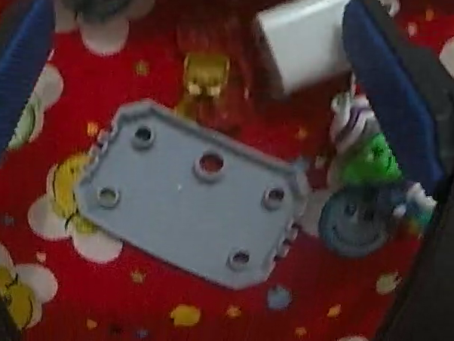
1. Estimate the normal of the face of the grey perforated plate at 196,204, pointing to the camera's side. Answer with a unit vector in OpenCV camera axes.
x=0.01, y=0.02, z=-1.00
